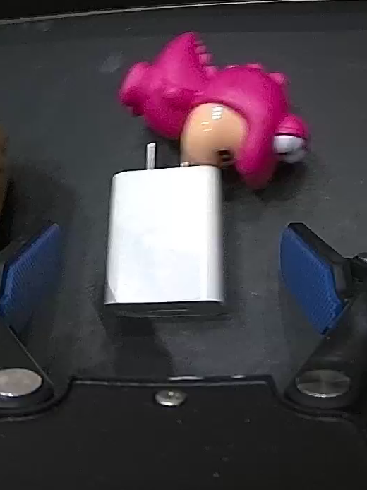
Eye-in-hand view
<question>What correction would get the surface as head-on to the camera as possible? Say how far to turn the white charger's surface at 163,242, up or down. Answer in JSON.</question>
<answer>{"turn": "down", "degrees": 19}</answer>
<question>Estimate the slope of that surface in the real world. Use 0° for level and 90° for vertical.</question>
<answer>1°.</answer>
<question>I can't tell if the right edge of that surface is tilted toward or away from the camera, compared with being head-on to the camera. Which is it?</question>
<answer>Toward.</answer>
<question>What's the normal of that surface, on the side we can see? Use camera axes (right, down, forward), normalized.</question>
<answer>x=-0.19, y=-0.32, z=-0.93</answer>
